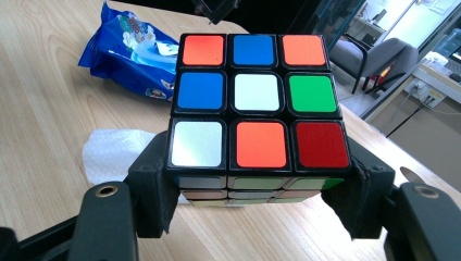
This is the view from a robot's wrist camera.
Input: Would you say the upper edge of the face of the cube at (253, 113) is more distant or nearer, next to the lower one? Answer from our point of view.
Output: More distant.
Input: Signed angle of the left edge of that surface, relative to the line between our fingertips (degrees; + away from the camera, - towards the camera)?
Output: -1
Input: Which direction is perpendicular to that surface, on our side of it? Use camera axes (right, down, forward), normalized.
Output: x=0.02, y=-0.39, z=-0.92
